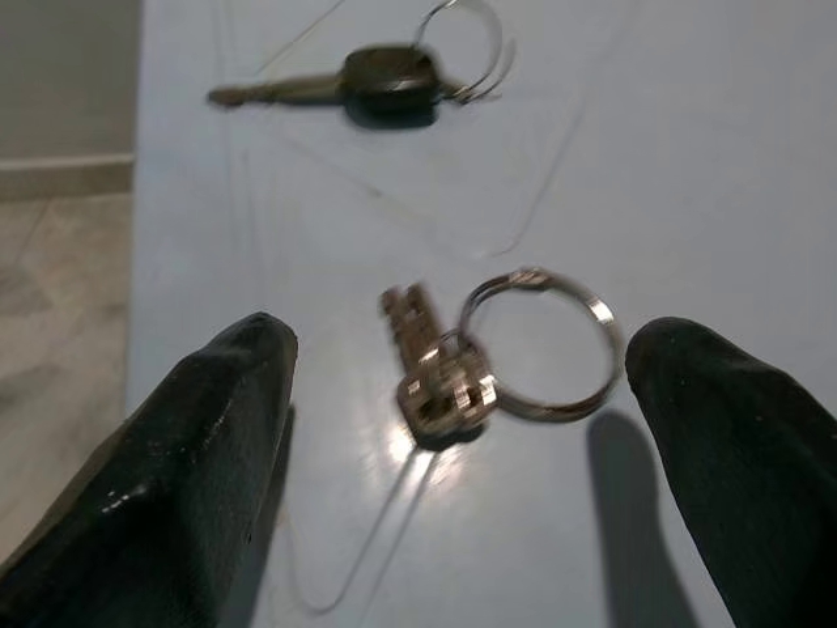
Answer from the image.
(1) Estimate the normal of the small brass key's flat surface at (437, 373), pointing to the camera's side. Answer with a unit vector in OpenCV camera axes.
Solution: x=0.03, y=-0.56, z=-0.83
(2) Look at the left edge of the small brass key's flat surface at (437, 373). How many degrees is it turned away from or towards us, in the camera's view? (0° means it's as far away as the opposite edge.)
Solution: 4° towards us.
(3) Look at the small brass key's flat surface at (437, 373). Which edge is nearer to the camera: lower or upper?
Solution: The lower edge.
